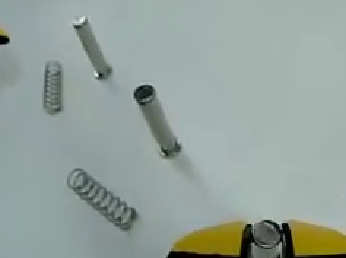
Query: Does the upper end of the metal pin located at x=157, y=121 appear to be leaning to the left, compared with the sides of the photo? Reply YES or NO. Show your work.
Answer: Ends: upper x=140, y=86; lower x=174, y=156
Result: YES
